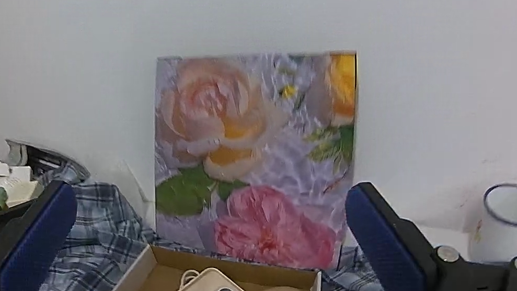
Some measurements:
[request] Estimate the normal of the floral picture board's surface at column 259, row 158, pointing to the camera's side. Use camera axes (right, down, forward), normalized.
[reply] [-0.31, 0.15, -0.94]
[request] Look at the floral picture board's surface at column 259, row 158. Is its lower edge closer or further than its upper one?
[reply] Further.
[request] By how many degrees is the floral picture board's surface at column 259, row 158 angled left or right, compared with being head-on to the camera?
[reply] 18° left.
